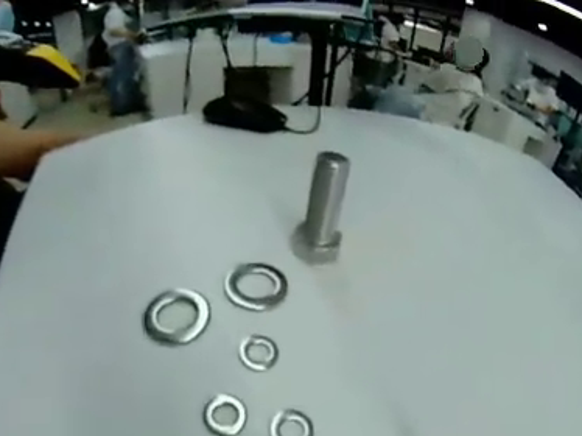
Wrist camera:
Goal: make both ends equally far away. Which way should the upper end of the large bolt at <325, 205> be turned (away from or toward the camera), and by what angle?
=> Turn it 31° away from the camera.
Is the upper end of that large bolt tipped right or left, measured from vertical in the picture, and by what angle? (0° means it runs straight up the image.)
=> 8° right.
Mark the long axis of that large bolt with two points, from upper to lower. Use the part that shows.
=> <332, 151> and <317, 259>
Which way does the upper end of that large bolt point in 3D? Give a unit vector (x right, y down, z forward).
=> x=0.07, y=-0.84, z=-0.54
